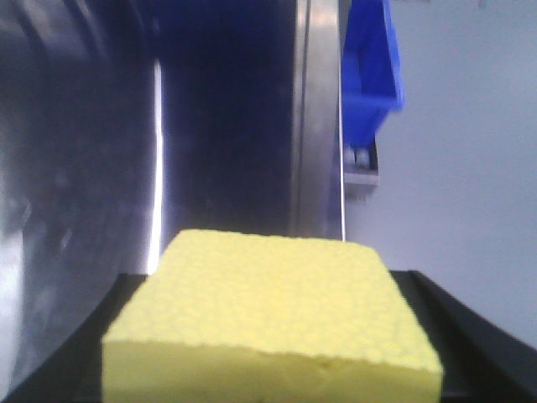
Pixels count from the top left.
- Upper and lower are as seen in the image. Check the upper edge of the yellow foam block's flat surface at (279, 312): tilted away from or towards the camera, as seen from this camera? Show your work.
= Normal (right, down, forward): x=0.07, y=-0.94, z=-0.34
Result: Away
